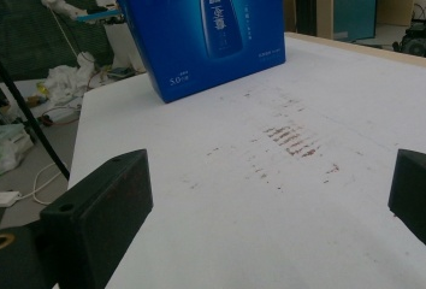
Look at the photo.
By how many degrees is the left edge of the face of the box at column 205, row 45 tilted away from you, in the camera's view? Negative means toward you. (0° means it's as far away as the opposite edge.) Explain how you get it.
Normal (right, down, forward): [0.36, 0.44, -0.83]
Result: -19

